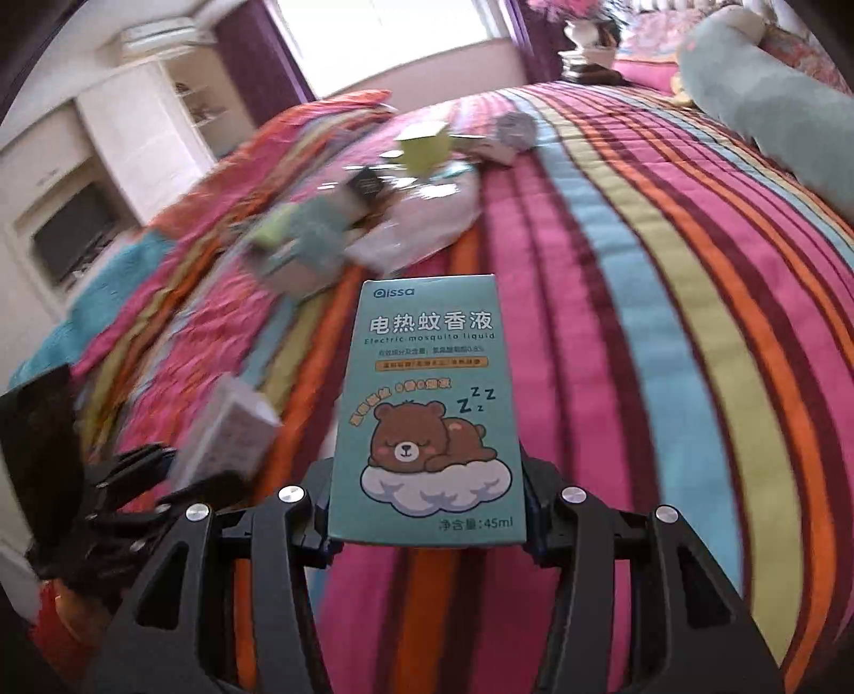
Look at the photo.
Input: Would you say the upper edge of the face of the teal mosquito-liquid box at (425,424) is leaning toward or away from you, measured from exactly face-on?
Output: Away from me
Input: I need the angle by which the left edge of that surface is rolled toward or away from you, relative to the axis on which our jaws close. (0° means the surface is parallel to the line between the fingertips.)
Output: 4 degrees away from me
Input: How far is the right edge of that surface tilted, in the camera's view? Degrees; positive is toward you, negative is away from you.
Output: 5
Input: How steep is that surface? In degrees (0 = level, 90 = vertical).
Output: 18 degrees
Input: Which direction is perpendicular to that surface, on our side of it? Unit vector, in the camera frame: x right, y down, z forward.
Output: (-0.08, -0.54, -0.84)
